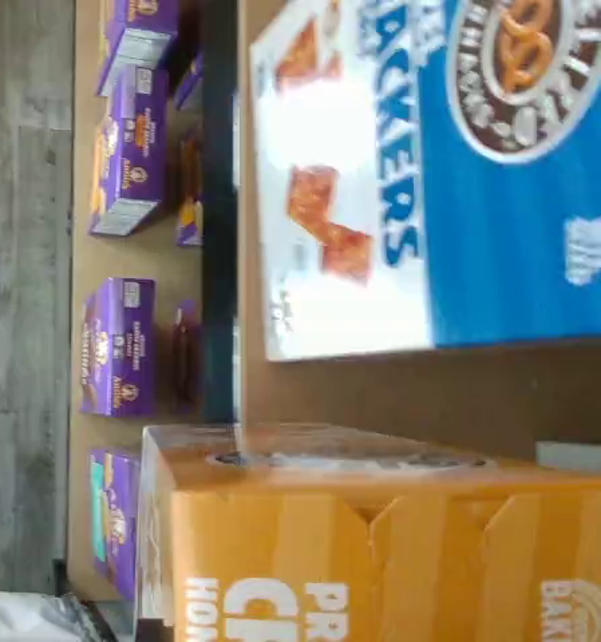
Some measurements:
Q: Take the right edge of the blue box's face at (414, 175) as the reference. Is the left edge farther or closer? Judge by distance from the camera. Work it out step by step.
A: Normal (right, down, forward): (-0.91, 0.01, -0.41)
Result: farther
